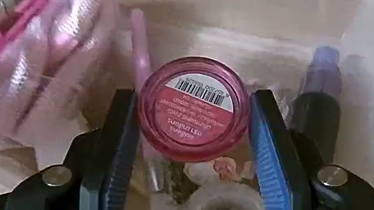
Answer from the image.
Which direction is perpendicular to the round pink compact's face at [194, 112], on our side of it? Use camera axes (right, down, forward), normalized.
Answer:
(-0.06, -0.37, -0.93)
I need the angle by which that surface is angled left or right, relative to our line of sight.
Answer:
Left by 3°
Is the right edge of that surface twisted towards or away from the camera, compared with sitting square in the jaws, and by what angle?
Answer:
Towards by 3°
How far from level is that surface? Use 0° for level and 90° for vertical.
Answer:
11°
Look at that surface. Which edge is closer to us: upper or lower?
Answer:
Lower
